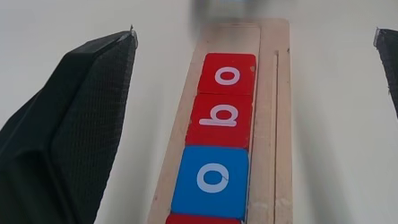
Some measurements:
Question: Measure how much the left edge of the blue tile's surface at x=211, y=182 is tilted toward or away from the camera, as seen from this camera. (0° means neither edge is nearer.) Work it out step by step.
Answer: Normal (right, down, forward): x=-0.14, y=-0.60, z=-0.79
Result: Away by 7 degrees

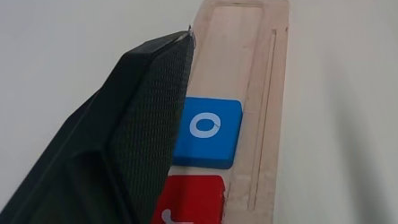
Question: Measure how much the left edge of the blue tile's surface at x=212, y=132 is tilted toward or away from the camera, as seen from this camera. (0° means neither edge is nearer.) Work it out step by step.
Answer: Normal (right, down, forward): x=-0.14, y=-0.58, z=-0.81
Result: Away by 8 degrees

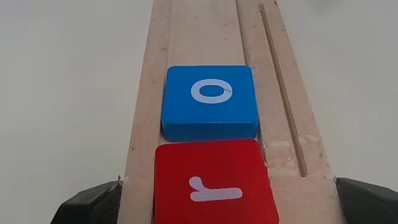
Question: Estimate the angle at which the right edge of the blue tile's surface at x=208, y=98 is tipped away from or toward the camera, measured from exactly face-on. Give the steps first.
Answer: Normal (right, down, forward): x=-0.03, y=-0.74, z=-0.67
Result: Toward by 1 degree

